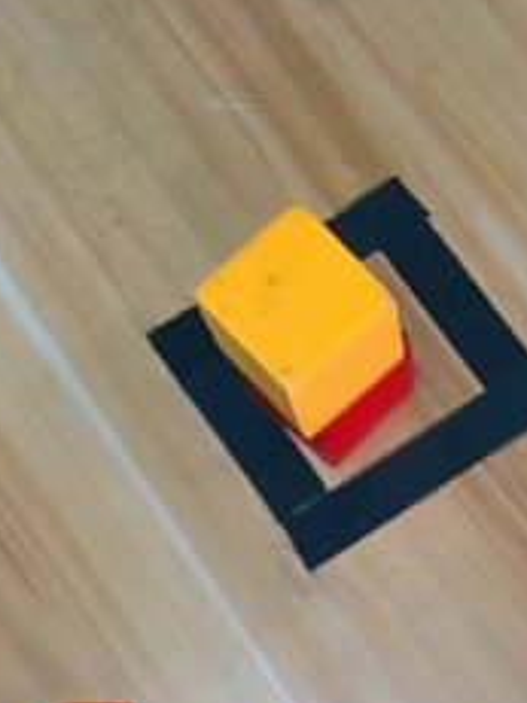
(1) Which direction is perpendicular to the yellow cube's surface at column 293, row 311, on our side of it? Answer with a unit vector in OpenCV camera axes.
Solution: (-0.16, -0.42, -0.90)
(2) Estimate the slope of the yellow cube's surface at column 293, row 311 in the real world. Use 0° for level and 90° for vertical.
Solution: 1°
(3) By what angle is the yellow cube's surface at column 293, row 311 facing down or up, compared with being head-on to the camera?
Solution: 27° up
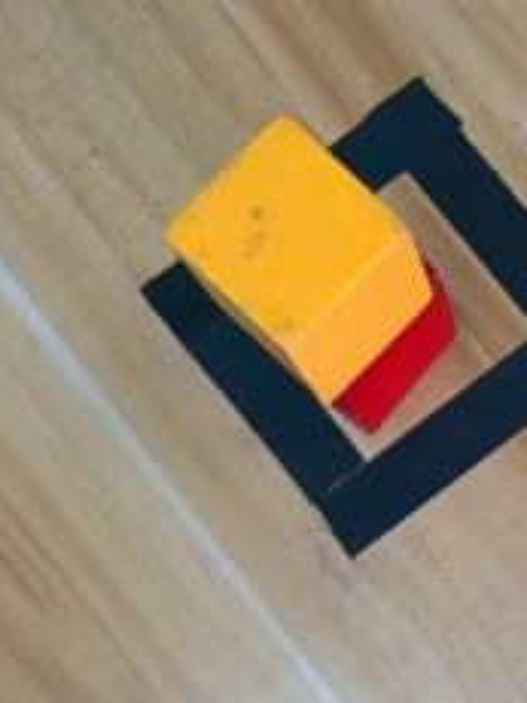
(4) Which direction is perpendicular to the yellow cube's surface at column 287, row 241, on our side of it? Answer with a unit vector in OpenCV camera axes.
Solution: (-0.25, -0.36, -0.90)
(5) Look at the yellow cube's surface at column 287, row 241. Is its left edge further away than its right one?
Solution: yes
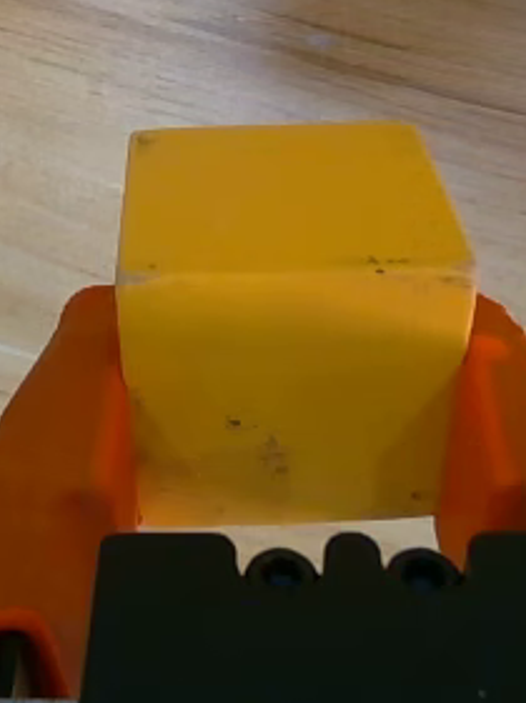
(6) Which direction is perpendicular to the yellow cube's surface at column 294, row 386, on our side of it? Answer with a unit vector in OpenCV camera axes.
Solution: (0.04, 0.60, -0.80)
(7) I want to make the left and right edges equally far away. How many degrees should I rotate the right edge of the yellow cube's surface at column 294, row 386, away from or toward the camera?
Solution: turn it 5° toward the camera
